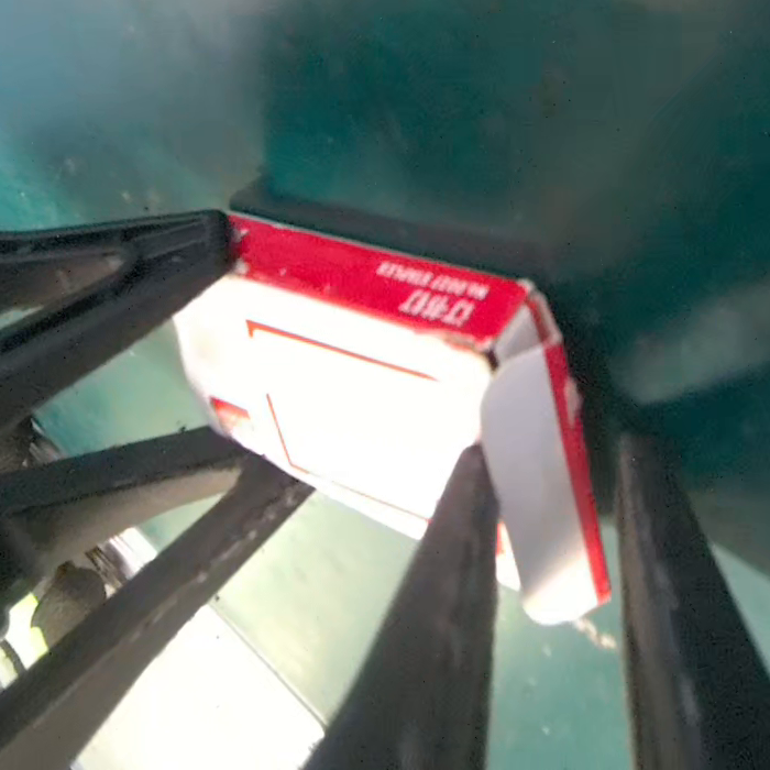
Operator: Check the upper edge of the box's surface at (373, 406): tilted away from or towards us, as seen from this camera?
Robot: Towards
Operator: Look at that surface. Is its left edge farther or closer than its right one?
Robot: Farther
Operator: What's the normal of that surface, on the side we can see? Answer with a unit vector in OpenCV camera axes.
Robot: x=-0.63, y=0.58, z=-0.52
